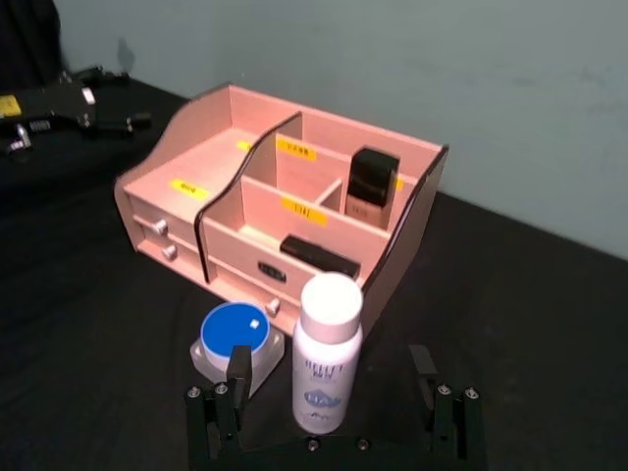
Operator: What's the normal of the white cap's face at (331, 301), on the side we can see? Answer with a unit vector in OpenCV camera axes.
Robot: [0.01, -0.65, -0.76]
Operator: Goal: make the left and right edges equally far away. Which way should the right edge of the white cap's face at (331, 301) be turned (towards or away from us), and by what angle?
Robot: turn it 3 degrees towards us
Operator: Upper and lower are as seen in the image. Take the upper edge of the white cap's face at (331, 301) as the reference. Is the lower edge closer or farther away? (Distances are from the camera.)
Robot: closer
